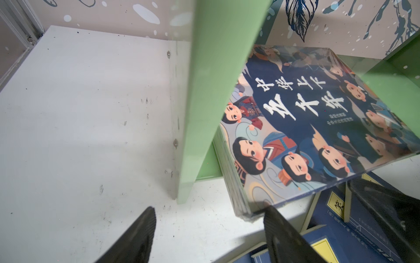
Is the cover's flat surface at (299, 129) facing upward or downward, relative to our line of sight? up
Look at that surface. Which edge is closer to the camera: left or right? left
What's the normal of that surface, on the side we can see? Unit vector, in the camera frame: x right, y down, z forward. x=0.17, y=-0.54, z=-0.83
